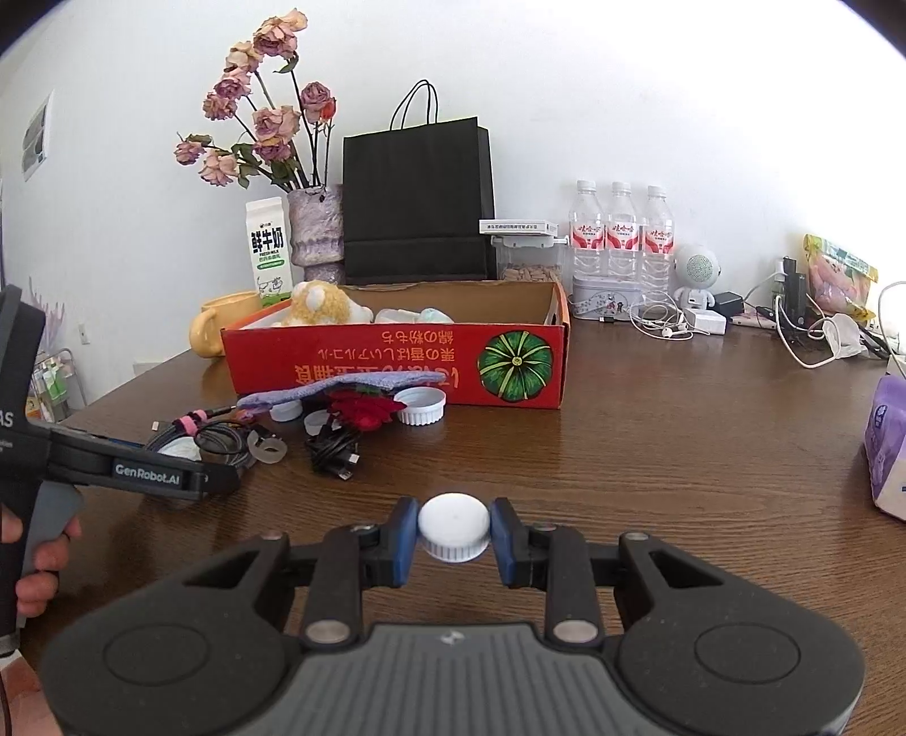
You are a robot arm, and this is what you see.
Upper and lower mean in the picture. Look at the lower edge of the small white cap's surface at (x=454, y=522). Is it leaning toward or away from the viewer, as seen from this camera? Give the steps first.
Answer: Normal (right, down, forward): (-0.02, -0.81, -0.59)
Result: toward
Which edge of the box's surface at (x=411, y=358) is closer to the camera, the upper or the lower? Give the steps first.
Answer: Normal (right, down, forward): (-0.20, 0.39, -0.90)
Result: upper
